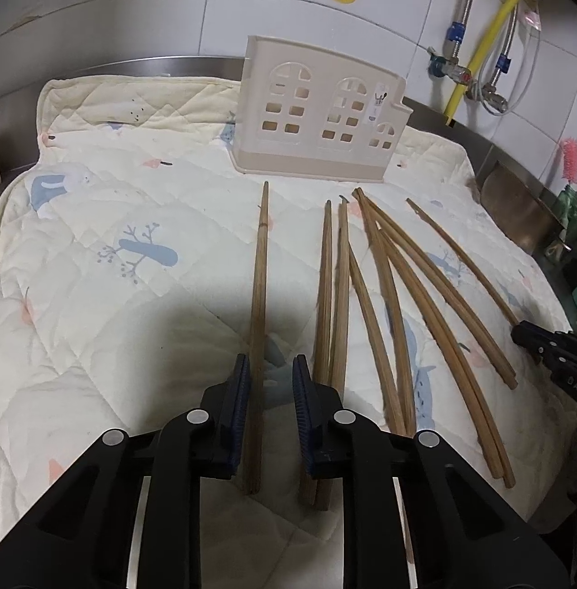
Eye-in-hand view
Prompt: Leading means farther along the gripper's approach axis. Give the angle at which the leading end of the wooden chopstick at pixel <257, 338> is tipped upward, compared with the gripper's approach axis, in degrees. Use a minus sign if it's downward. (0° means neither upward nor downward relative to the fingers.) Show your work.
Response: Ends: upper <265, 181>; lower <252, 494>
Axis, lower to upper (right, down, forward): (-0.03, -0.77, 0.63)
Fingers: (-0.07, -0.27, 0.96)
Result: 35

